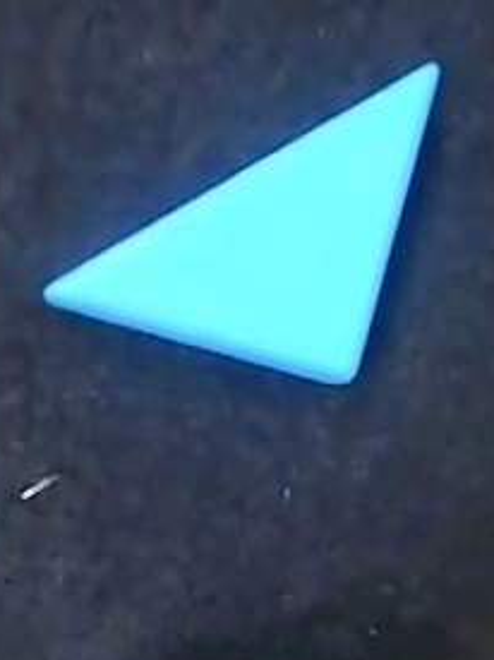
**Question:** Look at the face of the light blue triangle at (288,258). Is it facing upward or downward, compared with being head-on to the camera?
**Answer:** upward

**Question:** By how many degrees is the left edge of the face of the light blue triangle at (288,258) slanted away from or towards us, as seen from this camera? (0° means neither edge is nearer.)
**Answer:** towards us by 7 degrees

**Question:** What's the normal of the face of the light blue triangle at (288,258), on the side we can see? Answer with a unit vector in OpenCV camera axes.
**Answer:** (0.08, -0.21, -0.97)

